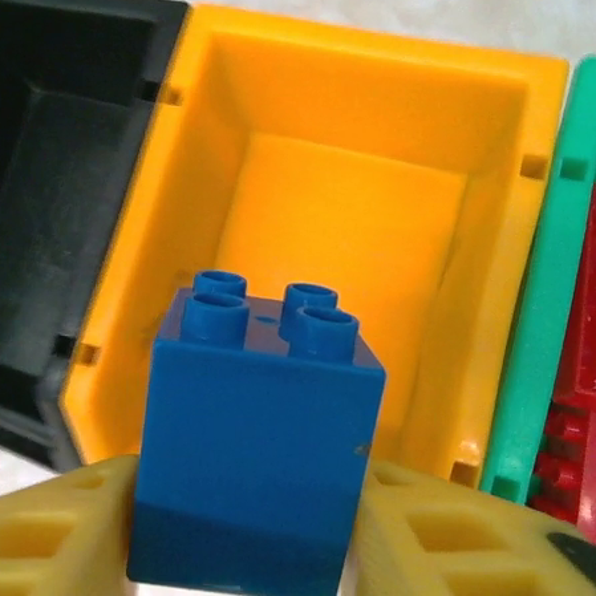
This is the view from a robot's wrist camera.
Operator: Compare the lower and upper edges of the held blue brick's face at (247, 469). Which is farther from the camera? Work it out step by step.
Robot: Normal (right, down, forward): x=0.08, y=0.29, z=-0.95
Result: lower
